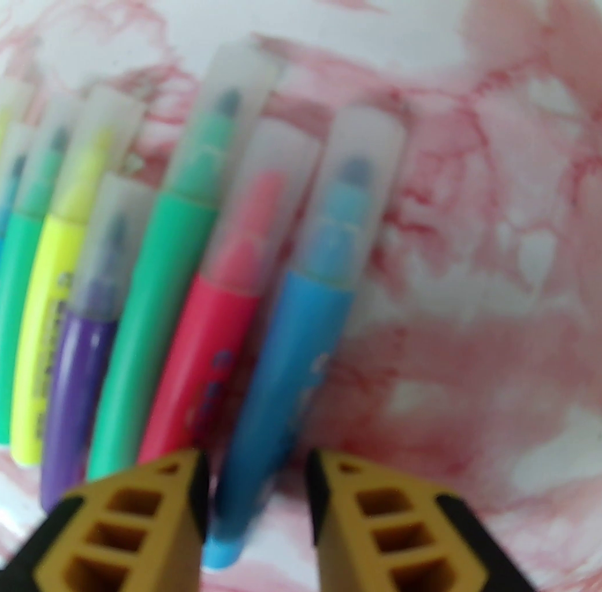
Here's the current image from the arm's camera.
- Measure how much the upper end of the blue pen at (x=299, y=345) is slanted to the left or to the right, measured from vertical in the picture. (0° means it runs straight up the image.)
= right by 20 deg
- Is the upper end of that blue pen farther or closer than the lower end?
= closer
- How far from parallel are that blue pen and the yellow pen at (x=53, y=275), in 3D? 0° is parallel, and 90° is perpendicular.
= 8 deg
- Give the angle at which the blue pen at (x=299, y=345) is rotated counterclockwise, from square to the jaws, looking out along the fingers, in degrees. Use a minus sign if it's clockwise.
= -21
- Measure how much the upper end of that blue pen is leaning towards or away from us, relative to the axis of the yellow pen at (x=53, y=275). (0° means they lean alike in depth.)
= away by 5 deg
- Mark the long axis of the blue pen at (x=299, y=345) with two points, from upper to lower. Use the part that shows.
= (x=375, y=108) and (x=207, y=568)
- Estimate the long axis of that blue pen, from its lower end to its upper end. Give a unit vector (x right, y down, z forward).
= x=0.33, y=-0.94, z=-0.07
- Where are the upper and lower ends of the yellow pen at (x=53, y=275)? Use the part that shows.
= (x=120, y=91) and (x=23, y=465)
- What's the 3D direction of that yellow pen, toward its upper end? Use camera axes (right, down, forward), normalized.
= x=0.41, y=-0.90, z=-0.16
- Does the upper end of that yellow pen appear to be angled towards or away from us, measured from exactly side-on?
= towards
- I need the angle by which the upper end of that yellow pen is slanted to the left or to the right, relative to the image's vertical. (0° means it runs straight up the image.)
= right by 14 deg
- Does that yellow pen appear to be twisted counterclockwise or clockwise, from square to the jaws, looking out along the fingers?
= CW
